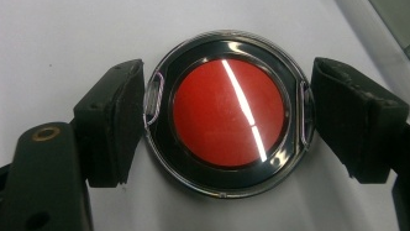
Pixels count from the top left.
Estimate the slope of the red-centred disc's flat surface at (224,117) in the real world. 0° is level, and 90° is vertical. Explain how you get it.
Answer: Normal (right, down, forward): (0.00, -0.21, -0.98)
Up: (-0.01, -0.24, -0.97)
Result: 2°
